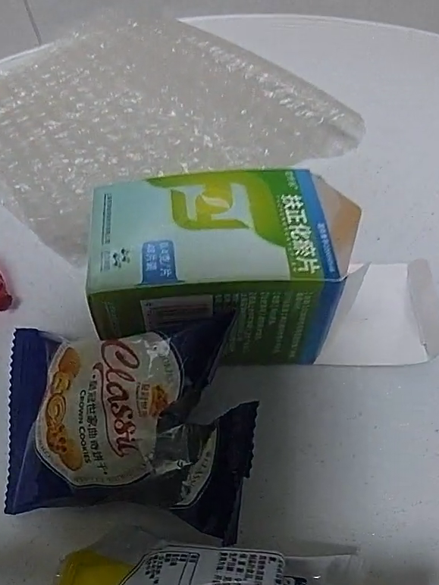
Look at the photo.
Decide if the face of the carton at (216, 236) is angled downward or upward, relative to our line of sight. up
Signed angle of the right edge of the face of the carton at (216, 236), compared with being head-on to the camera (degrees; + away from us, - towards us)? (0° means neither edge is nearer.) 0
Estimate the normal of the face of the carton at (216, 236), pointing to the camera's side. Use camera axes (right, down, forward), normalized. [0.01, -0.54, -0.84]
